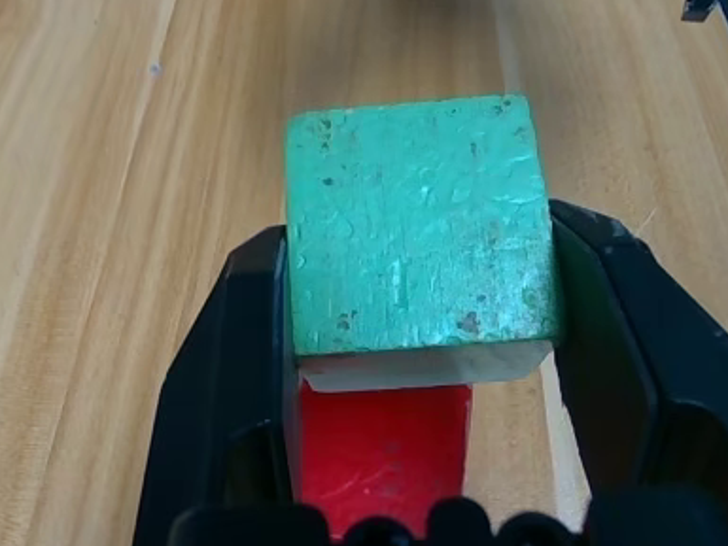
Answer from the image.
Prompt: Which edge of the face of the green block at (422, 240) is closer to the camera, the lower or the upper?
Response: lower

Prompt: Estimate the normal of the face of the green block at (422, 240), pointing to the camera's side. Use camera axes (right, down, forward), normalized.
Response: (-0.02, -0.28, -0.96)

